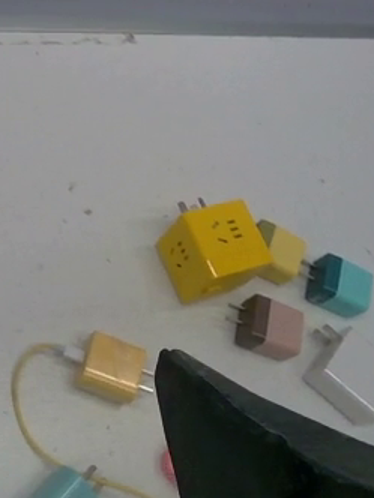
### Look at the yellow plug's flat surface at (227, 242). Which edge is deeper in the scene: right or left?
Right

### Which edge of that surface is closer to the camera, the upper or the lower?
Lower

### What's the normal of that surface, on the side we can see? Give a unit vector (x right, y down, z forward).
x=0.39, y=-0.43, z=-0.82

